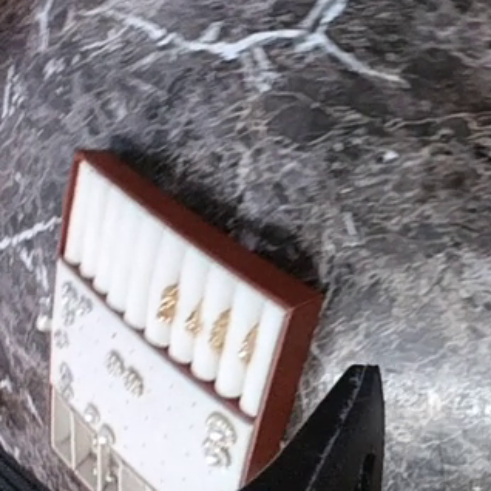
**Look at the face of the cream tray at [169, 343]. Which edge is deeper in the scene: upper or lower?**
Lower

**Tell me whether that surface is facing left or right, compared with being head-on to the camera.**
Left

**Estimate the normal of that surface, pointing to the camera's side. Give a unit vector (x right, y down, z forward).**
(-0.64, 0.11, -0.76)

